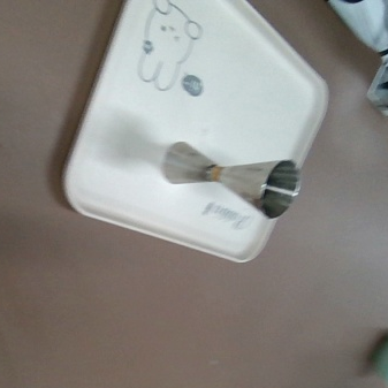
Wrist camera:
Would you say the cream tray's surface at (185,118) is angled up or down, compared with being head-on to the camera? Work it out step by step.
Normal (right, down, forward): x=0.71, y=0.26, z=-0.66
Result: Down.

